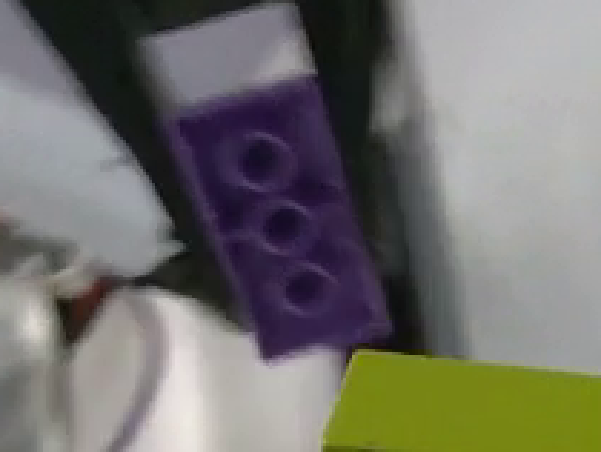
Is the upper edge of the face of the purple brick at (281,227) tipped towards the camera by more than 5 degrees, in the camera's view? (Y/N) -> Y
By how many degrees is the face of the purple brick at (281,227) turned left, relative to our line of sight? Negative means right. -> -1
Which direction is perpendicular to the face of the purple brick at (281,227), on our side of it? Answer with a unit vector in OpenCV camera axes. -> [0.03, 0.39, -0.92]
